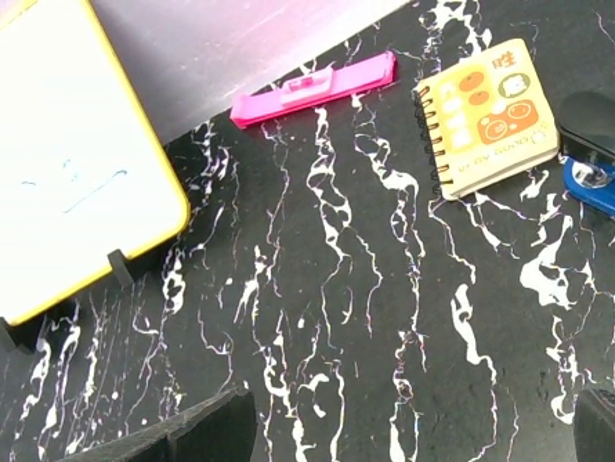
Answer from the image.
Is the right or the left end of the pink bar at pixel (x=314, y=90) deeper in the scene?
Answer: the left end
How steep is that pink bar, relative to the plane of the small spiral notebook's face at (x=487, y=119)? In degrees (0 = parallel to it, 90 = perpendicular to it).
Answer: 1 degree
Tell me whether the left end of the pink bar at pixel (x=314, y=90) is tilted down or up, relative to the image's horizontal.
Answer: down
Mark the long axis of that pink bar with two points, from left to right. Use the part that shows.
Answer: (x=230, y=116) and (x=397, y=65)
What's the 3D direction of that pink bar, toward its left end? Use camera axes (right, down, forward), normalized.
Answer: (-0.81, 0.17, 0.56)
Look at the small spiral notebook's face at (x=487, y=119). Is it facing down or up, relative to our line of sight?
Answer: up
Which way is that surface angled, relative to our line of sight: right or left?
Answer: left
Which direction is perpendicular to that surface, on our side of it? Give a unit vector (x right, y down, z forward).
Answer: (-0.58, -0.48, -0.66)
